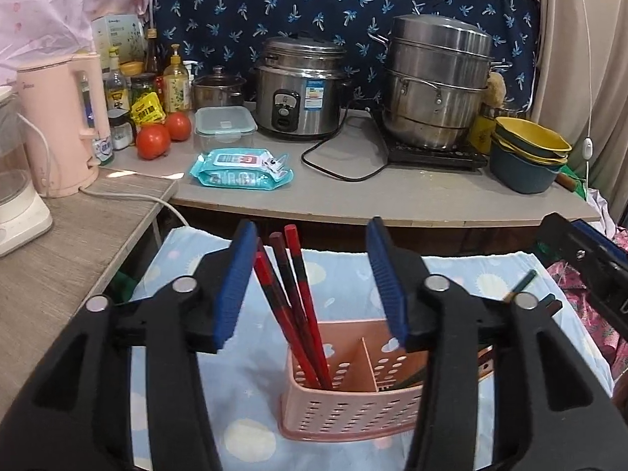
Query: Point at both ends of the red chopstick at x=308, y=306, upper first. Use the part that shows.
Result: x=289, y=224 and x=328, y=386
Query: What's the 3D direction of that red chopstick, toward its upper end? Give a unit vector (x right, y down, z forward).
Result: [-0.19, -0.95, -0.25]
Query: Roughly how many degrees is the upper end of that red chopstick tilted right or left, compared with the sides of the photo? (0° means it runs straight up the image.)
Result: Left by 14 degrees
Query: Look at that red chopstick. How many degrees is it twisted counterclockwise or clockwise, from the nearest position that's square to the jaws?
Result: Counterclockwise by 12 degrees
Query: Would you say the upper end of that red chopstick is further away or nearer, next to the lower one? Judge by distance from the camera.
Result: Nearer
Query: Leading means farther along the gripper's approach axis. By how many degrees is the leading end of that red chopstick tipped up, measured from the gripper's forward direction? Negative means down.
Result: 72
